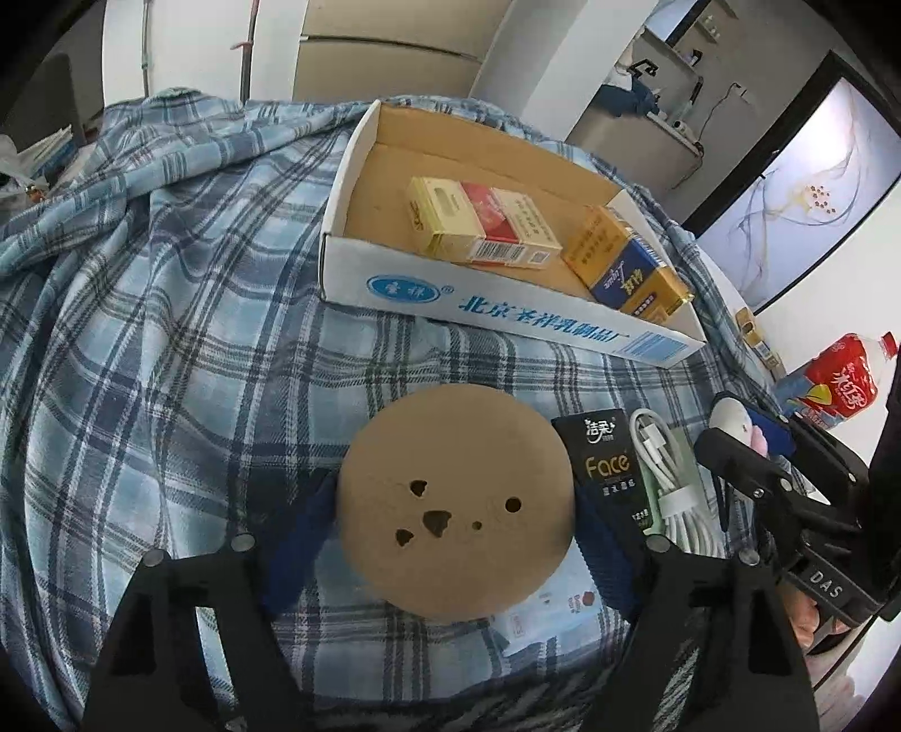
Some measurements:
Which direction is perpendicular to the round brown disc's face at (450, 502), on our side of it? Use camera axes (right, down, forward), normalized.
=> [-0.04, -0.46, -0.89]
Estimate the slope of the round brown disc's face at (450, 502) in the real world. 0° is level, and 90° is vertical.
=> 22°
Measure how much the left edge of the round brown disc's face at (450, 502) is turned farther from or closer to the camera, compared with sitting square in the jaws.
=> farther by 3°
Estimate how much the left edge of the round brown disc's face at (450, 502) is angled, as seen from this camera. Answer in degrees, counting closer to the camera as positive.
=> -2
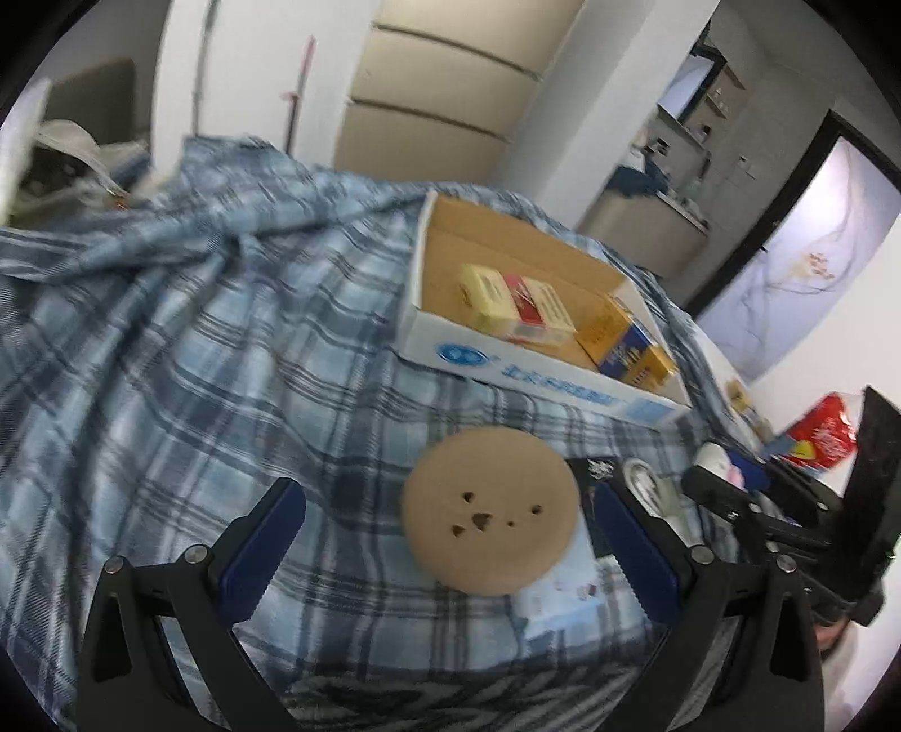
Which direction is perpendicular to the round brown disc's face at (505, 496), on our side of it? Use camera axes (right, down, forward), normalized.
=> [0.00, -0.65, -0.76]
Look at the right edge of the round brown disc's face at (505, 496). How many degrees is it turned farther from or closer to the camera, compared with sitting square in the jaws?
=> closer by 1°
